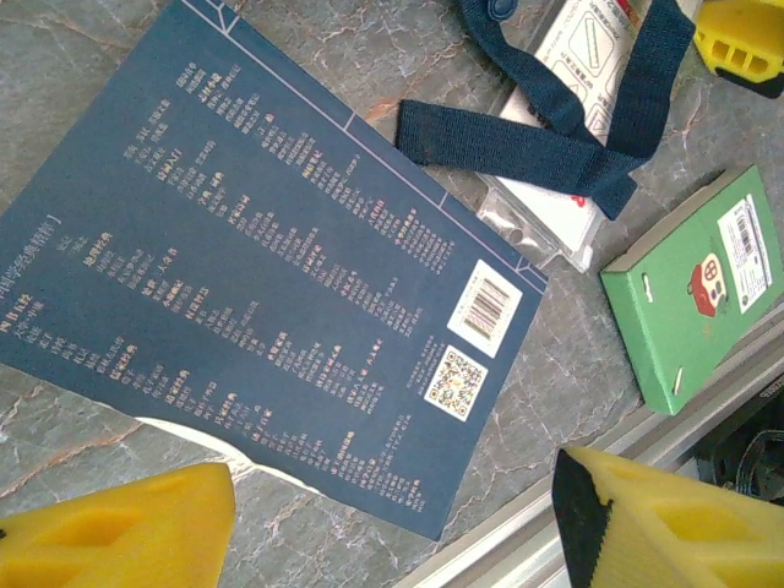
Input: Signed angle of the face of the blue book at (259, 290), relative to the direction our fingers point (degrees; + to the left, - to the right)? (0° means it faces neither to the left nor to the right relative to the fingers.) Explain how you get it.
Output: Normal (right, down, forward): x=0.50, y=0.01, z=-0.86
Fingers: x=0.00, y=-0.43, z=0.90
Result: -33
